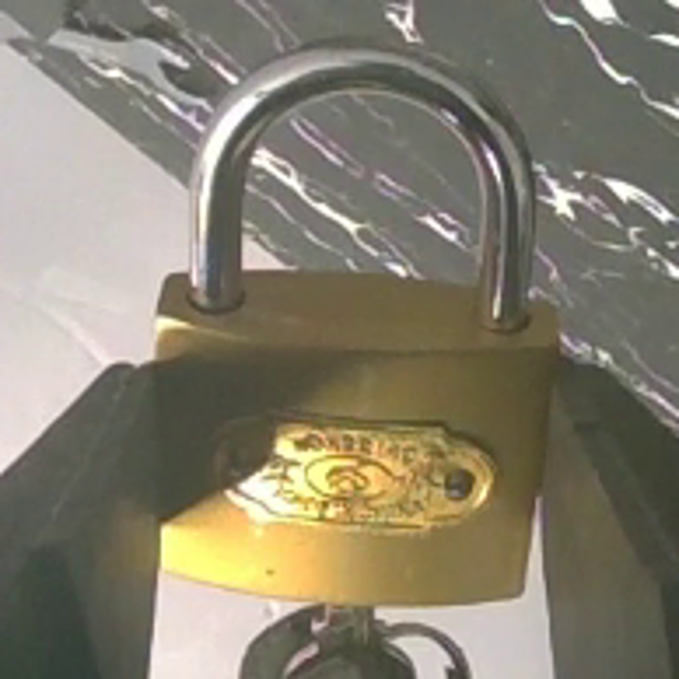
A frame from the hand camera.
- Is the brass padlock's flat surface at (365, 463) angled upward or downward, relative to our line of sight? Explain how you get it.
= Normal (right, down, forward): [-0.04, 0.49, -0.87]
Result: Down.
